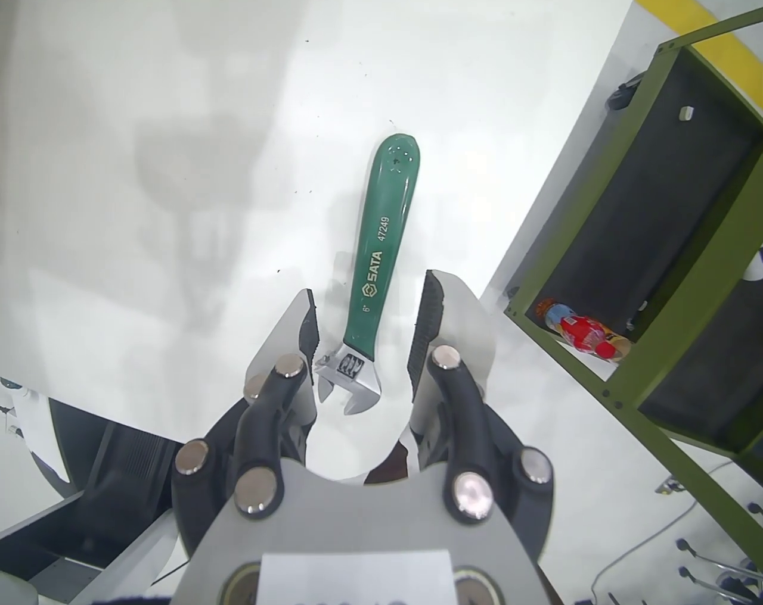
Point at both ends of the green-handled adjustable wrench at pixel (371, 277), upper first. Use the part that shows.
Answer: (401, 133) and (342, 413)
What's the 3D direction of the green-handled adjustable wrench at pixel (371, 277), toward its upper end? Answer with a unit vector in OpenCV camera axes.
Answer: x=0.21, y=-0.89, z=-0.40
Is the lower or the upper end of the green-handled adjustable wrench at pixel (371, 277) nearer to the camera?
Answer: Upper.
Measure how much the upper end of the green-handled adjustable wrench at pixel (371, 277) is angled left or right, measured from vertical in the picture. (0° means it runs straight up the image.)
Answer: Right by 12 degrees.
